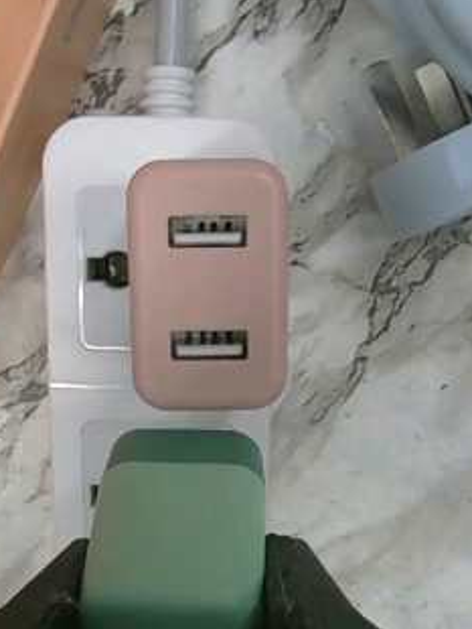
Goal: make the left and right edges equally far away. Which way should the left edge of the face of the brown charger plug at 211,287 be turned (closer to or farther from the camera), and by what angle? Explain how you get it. Normal (right, down, forward): [0.02, 0.09, -1.00]
Result: 0°.
